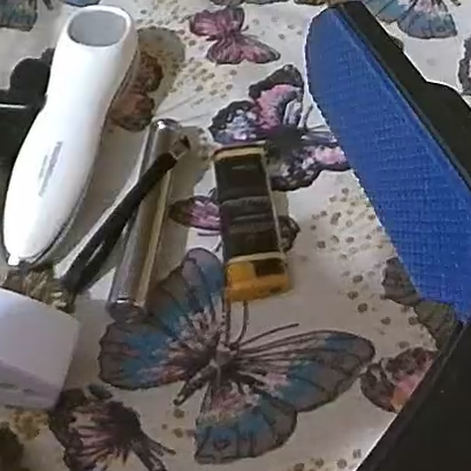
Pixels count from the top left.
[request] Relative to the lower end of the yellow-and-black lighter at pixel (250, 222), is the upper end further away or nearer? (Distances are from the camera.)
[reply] further away
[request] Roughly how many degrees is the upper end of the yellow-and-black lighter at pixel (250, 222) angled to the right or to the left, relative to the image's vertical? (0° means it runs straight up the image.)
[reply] 10 deg to the left
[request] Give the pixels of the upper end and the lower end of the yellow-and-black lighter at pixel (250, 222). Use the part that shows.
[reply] (236, 145) and (262, 299)
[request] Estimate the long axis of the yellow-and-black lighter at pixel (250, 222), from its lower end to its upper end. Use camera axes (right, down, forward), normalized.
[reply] x=-0.14, y=-0.79, z=0.59
